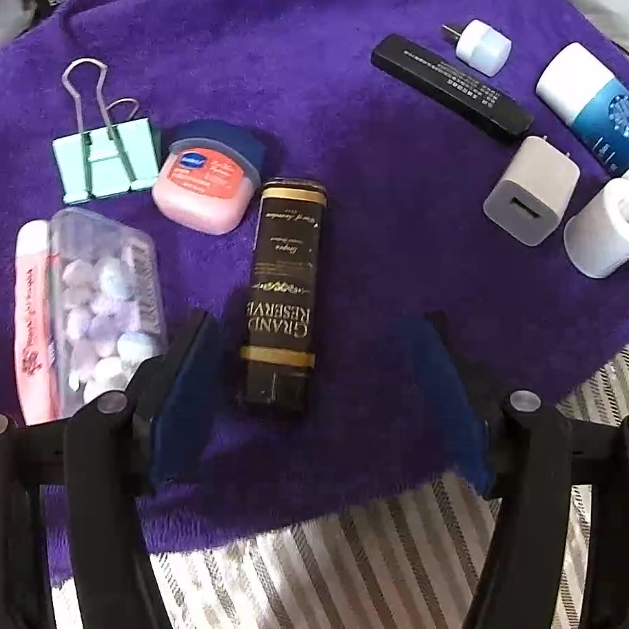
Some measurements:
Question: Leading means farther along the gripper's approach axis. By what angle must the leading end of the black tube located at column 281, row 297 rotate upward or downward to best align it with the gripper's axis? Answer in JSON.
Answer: {"turn": "down", "degrees": 47}

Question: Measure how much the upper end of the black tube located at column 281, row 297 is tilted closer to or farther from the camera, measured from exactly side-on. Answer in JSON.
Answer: {"direction": "farther", "degrees": 17}

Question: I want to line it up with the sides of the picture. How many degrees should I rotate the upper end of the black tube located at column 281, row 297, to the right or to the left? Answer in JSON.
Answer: {"turn": "left", "degrees": 5}

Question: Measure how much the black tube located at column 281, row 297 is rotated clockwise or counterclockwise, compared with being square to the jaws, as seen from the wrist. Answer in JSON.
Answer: {"direction": "CW", "degrees": 4}

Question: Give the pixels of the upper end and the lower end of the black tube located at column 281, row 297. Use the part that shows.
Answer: column 292, row 178 and column 272, row 415

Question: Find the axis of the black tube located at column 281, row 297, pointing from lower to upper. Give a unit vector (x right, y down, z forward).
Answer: [0.06, -0.97, 0.23]

